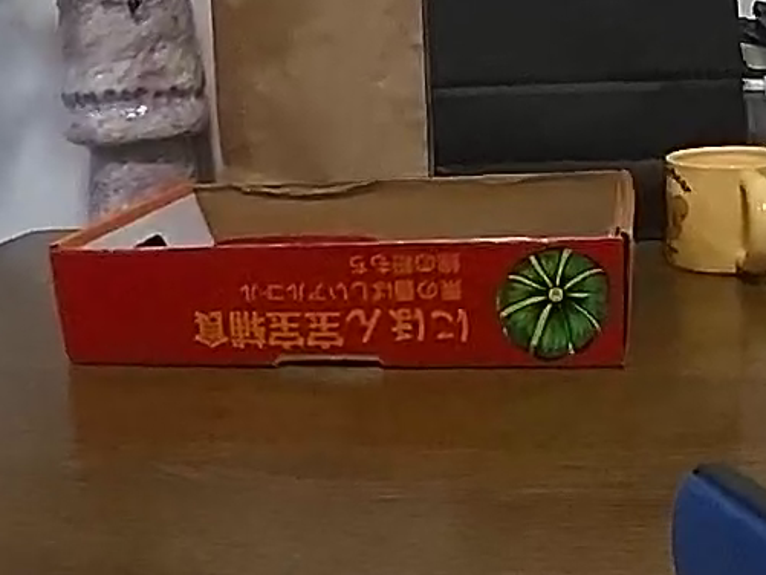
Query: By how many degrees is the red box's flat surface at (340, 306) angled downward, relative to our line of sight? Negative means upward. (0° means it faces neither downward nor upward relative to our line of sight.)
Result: 17
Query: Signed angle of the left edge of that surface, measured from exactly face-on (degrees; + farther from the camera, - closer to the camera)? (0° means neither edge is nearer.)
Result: 14
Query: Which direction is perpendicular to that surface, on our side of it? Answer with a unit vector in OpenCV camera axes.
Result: x=-0.19, y=0.27, z=-0.94
